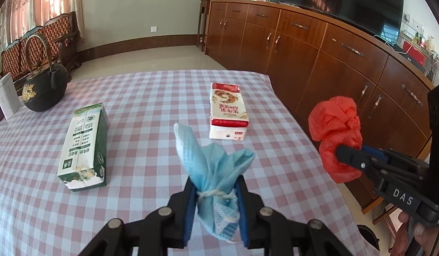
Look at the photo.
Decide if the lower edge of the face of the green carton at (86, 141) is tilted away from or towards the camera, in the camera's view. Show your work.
Normal (right, down, forward): (0.12, -0.74, -0.66)
Result: towards
